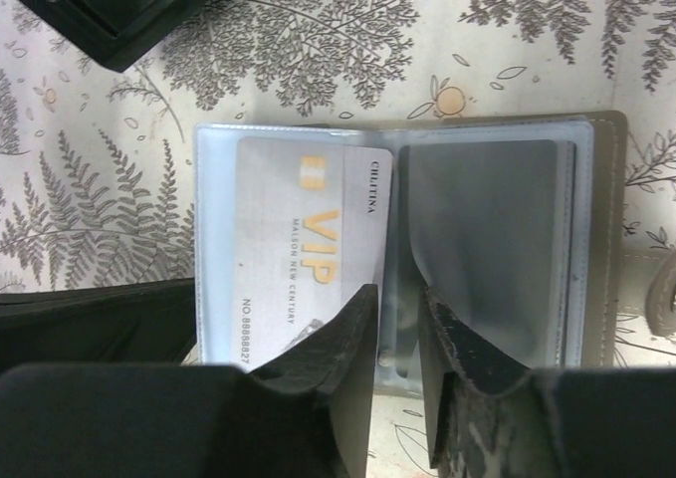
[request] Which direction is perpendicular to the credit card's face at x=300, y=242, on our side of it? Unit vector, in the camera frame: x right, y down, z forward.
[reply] x=-0.23, y=0.15, z=-0.96
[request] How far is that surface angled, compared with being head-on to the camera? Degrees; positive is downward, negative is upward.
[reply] 10
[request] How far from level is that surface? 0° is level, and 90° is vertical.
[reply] 15 degrees.
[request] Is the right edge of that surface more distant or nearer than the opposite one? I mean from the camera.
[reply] Nearer.
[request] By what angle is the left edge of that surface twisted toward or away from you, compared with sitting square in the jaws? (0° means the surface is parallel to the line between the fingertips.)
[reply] Away from me by 5 degrees.
